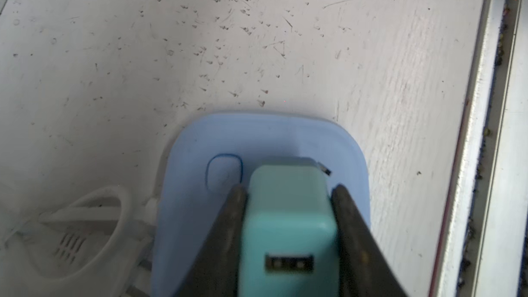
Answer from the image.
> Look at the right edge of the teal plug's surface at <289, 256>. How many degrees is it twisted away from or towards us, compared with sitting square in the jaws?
1 degree towards
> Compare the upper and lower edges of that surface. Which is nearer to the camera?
upper
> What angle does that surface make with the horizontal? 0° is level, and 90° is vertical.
9 degrees
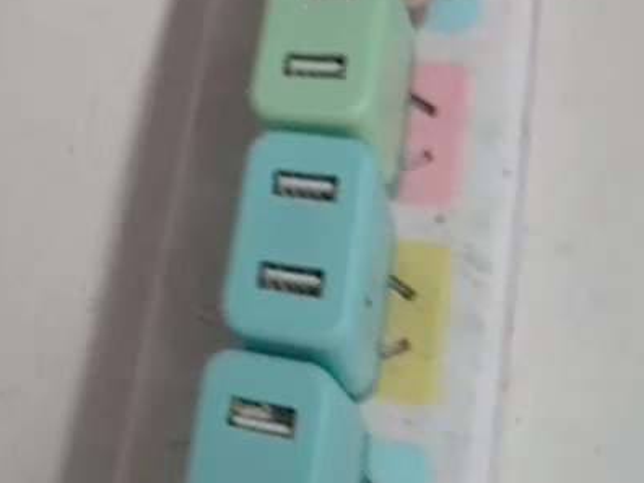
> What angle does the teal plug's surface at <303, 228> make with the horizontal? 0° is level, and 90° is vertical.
5 degrees
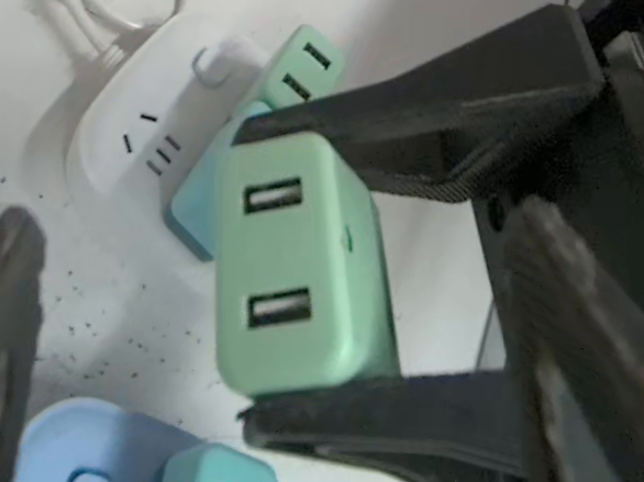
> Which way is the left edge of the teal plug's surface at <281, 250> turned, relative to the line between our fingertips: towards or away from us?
away
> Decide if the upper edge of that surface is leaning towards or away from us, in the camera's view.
away
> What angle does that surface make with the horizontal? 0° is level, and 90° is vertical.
40 degrees
